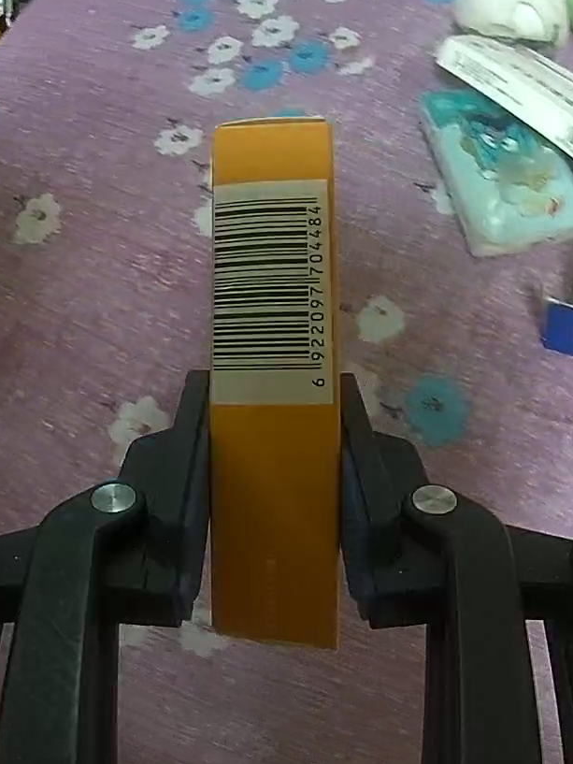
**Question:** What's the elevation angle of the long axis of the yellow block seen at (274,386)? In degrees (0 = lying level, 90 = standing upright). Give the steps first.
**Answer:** Ends: lower (275,649); upper (273,119)
Axis, upper to lower (right, down, forward): [0.01, 1.00, 0.01]
Up: [-0.05, -0.24, -0.97]
Result: 14°

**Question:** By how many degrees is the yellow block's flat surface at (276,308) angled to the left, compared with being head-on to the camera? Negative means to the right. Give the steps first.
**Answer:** Normal (right, down, forward): [-0.11, -0.02, -0.99]
Result: 7

